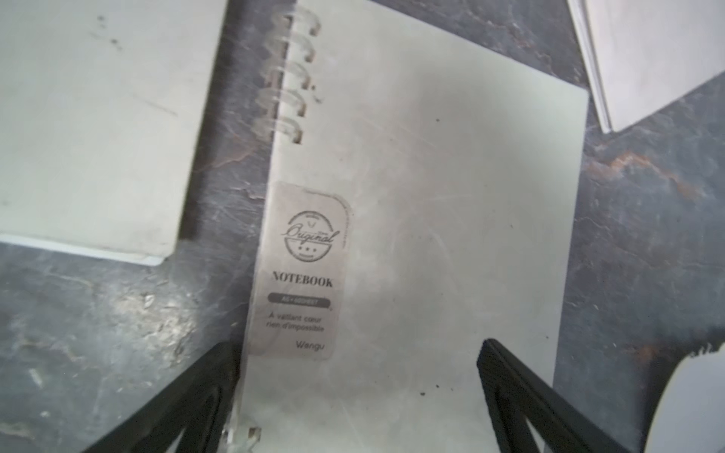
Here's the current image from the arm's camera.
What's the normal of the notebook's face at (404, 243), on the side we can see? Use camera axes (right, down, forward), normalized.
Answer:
x=0.28, y=0.03, z=-0.96
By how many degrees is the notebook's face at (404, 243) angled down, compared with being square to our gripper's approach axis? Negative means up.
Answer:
-26
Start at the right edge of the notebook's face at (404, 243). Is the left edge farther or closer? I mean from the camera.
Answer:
closer
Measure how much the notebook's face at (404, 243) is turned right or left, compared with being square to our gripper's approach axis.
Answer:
17 degrees right
